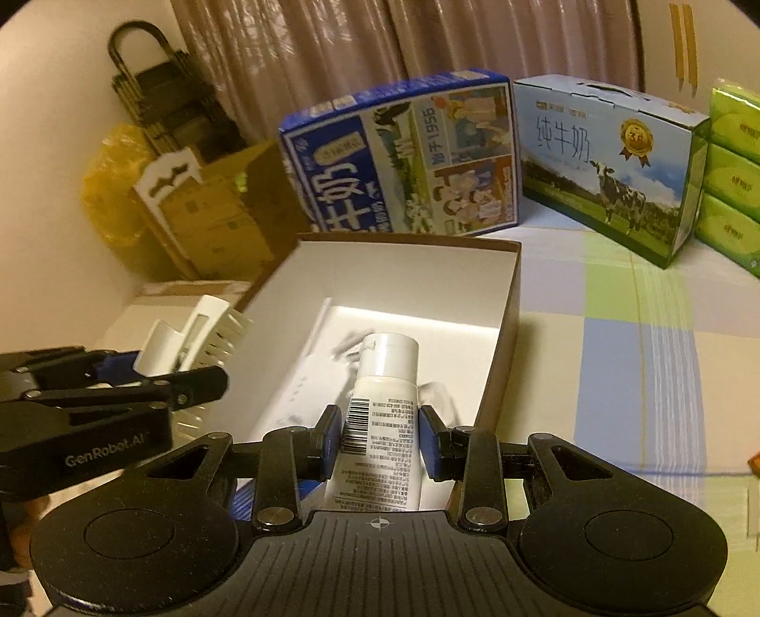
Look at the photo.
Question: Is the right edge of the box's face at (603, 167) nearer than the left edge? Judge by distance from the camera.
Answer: yep

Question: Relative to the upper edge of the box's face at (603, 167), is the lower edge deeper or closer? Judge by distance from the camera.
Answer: deeper

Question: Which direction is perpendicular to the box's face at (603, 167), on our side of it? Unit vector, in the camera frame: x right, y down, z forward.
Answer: [-0.83, 0.52, -0.22]

